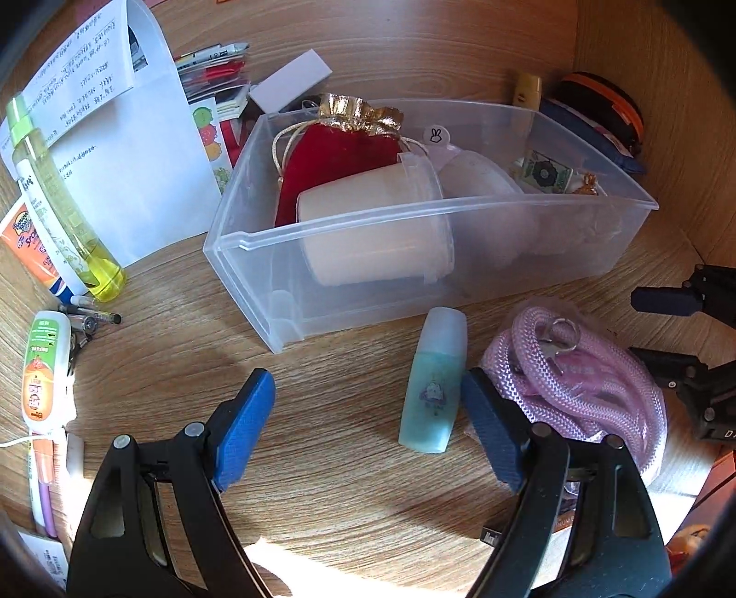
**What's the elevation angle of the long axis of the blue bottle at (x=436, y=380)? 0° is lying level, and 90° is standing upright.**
1 deg

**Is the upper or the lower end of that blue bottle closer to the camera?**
lower

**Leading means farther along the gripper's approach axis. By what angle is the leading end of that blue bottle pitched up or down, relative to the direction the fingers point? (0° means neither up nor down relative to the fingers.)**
up by 40 deg

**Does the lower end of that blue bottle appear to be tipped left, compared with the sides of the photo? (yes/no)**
yes

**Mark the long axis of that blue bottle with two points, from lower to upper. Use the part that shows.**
(x=422, y=452) and (x=447, y=307)

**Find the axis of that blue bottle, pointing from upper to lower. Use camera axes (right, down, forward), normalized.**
x=-0.26, y=0.80, z=-0.54

